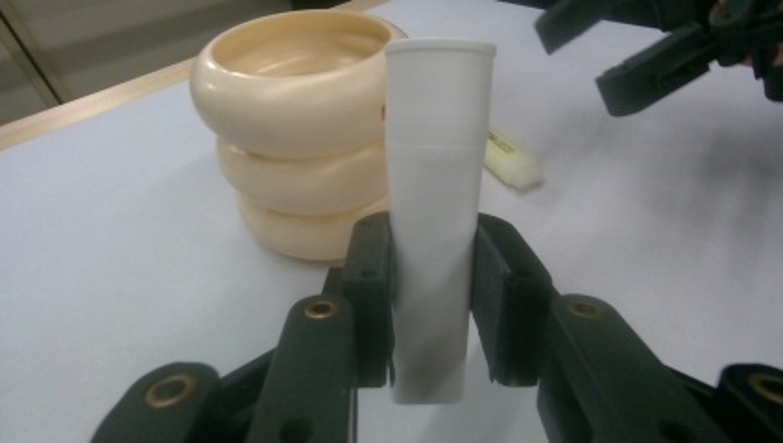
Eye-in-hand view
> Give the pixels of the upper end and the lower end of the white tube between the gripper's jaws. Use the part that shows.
[442, 39] and [426, 405]
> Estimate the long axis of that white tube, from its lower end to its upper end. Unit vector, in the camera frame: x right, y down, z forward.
(0.01, -0.96, -0.28)
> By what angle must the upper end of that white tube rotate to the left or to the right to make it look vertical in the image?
turn it 3° to the left
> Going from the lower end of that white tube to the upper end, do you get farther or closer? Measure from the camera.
closer
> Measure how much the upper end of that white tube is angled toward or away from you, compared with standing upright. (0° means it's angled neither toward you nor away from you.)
29° away from me
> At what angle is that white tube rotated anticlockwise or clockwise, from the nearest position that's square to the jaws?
1° clockwise
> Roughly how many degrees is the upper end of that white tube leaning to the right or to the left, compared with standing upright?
1° to the left
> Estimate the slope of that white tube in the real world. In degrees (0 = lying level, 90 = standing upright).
61°
